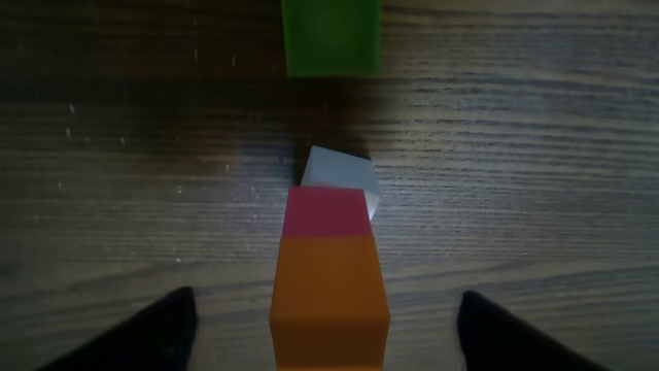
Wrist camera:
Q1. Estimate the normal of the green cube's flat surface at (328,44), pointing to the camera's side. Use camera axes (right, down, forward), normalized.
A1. [0.04, 0.54, -0.84]

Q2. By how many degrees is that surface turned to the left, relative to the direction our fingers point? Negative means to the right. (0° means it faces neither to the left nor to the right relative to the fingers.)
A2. -5

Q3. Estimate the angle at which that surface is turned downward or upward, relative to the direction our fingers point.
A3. 6 deg down.

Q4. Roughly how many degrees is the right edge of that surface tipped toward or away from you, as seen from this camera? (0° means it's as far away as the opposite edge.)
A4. 2 deg away.

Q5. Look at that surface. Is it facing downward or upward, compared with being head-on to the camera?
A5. Down.

